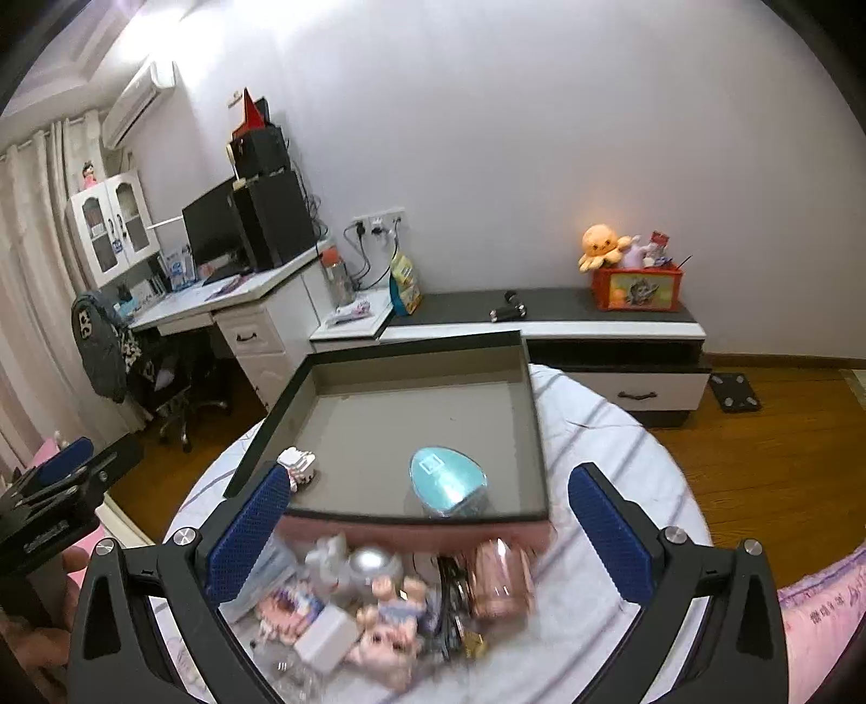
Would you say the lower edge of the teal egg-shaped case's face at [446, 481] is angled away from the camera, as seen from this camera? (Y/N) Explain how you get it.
Normal (right, down, forward): [-0.22, -0.84, -0.50]
Result: N
